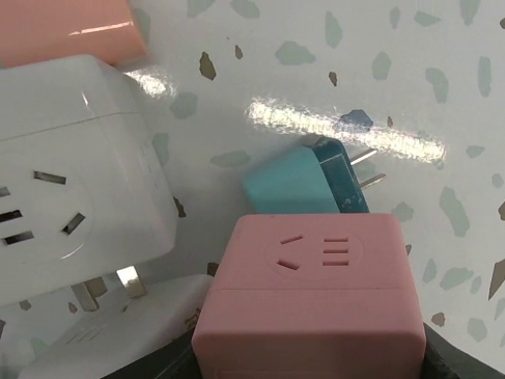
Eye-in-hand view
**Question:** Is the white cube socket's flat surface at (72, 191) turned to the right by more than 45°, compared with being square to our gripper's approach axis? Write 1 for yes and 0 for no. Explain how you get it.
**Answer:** Normal (right, down, forward): x=0.15, y=0.15, z=-0.98
Fingers: x=0.14, y=-0.64, z=0.76
Result: 0

